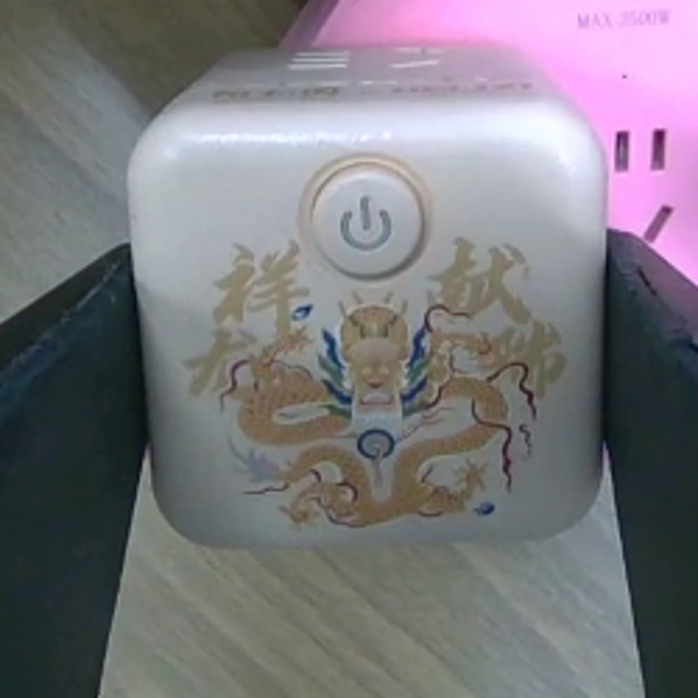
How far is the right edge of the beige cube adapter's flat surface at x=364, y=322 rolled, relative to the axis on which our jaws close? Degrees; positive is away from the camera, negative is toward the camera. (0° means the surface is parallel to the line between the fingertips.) 1
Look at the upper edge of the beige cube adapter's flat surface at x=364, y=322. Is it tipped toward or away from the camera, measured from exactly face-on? toward
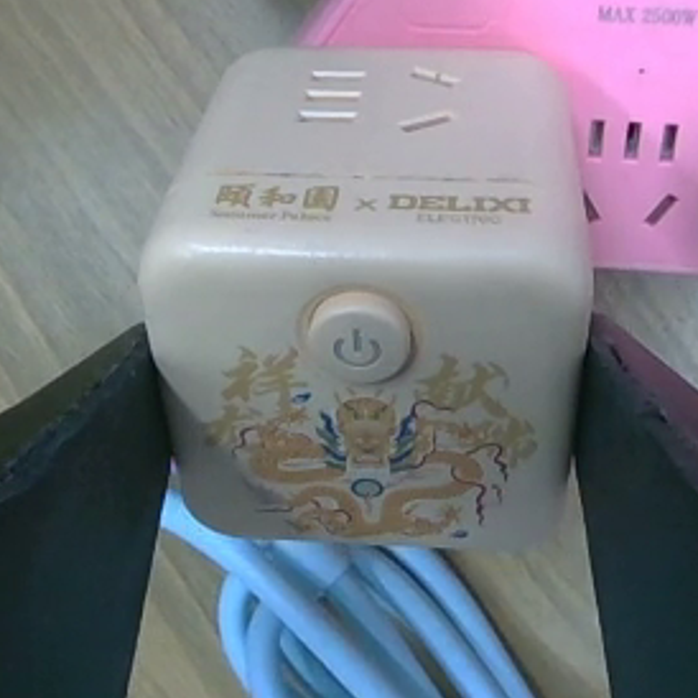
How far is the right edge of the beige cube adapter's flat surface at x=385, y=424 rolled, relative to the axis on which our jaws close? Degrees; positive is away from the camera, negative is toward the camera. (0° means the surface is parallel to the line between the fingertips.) -4
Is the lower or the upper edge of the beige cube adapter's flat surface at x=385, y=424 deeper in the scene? lower
